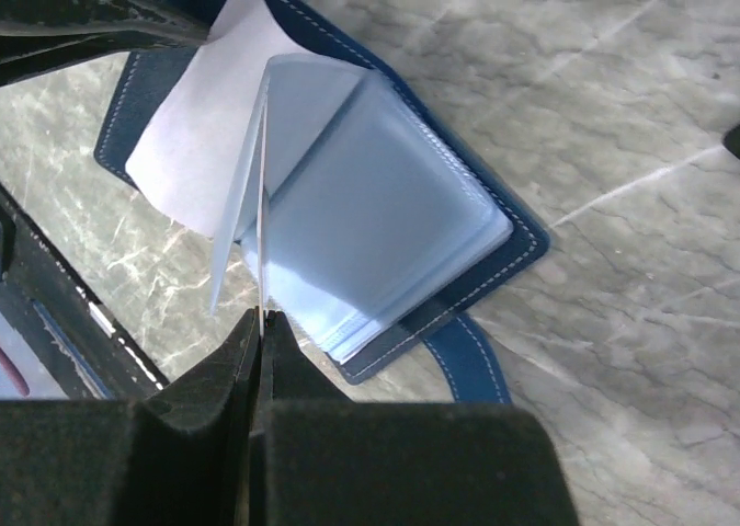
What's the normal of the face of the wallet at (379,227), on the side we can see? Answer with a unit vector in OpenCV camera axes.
x=-0.40, y=0.28, z=-0.87
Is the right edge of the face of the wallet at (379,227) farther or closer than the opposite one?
Closer.
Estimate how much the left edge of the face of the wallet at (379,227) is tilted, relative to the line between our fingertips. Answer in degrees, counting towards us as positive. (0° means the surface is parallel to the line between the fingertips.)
-33
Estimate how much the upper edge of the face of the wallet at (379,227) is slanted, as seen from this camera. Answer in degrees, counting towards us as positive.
14
